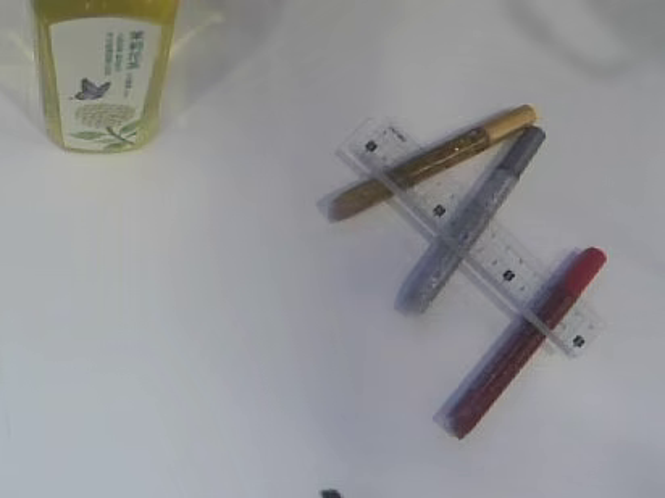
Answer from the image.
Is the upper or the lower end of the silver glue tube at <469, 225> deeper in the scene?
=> The upper end.
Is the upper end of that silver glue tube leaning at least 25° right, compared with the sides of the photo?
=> Yes.
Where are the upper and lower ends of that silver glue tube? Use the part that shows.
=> <540, 129> and <404, 312>
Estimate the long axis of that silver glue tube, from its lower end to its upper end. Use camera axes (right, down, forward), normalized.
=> x=0.55, y=-0.75, z=0.36
